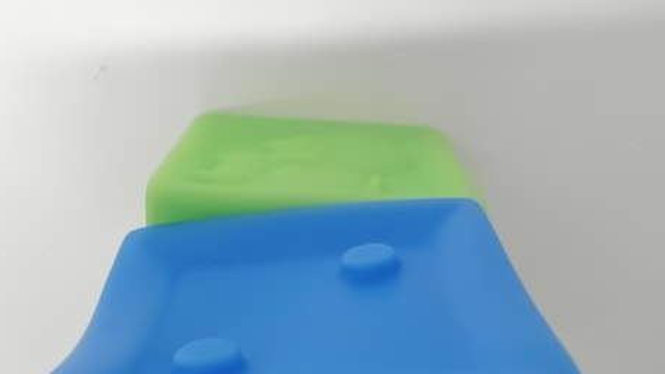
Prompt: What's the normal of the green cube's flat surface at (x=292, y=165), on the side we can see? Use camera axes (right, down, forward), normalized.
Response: [0.08, -0.95, -0.32]

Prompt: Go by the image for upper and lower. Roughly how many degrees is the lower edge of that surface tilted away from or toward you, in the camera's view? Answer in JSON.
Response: {"direction": "toward", "degrees": 73}

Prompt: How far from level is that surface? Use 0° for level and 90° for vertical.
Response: 88°

